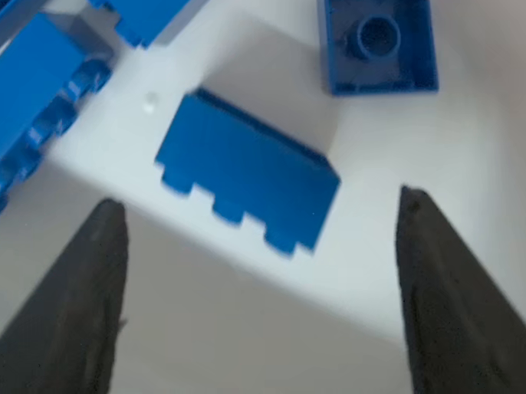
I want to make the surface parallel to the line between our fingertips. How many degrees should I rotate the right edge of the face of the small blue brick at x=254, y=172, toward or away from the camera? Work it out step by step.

Normal (right, down, forward): x=0.02, y=0.25, z=-0.97
Line between the fingertips: x=1.00, y=-0.01, z=0.03
Result: Turn it away from the camera by 1 degree

